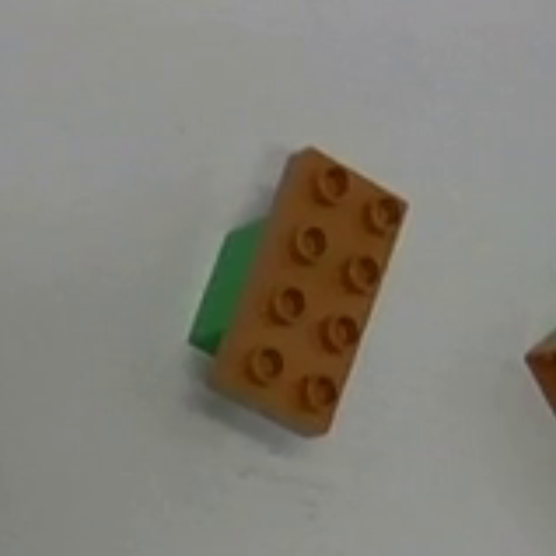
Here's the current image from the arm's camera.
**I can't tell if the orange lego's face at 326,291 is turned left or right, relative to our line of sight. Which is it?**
right

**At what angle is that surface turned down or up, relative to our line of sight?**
12 deg up

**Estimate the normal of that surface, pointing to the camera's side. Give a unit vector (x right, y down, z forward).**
x=0.51, y=-0.18, z=-0.84

